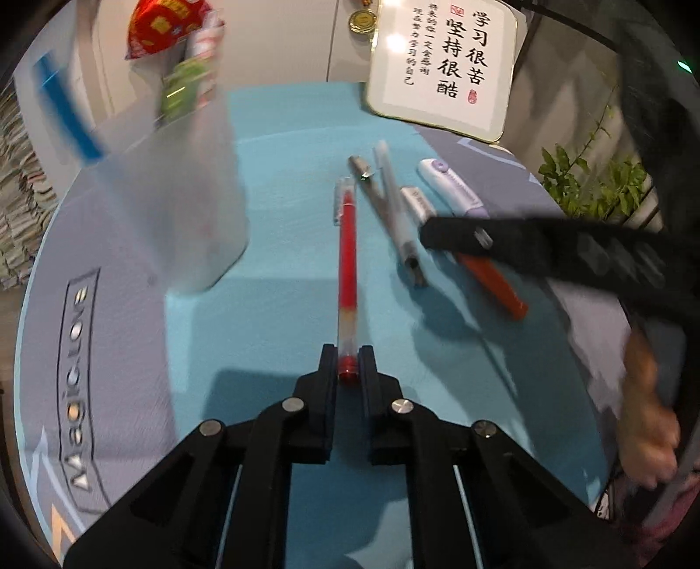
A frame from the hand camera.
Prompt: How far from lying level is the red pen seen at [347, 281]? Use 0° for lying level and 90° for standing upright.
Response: 0 degrees.

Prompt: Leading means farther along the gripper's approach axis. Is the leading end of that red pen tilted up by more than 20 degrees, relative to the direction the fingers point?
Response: Yes.

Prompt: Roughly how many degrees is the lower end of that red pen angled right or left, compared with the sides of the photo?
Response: 0 degrees.

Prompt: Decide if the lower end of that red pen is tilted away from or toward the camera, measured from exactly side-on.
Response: Toward the camera.

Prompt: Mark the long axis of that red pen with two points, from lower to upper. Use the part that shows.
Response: [347, 384] and [347, 178]

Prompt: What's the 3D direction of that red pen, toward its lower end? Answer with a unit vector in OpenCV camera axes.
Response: (0.00, 0.86, -0.51)

